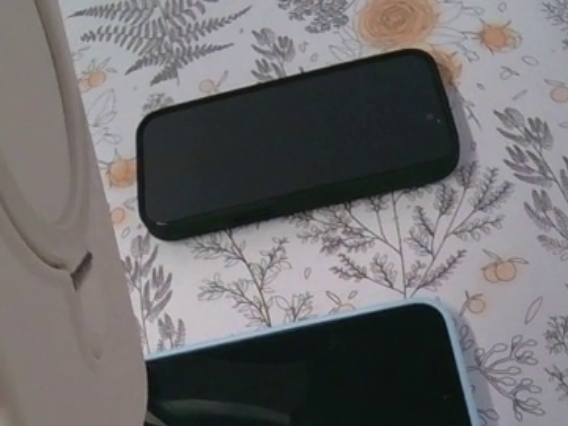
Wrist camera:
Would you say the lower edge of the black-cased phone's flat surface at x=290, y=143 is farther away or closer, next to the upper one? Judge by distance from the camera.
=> Closer
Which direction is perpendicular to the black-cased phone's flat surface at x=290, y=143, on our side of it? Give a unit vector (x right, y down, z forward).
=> (-0.21, -0.57, -0.80)
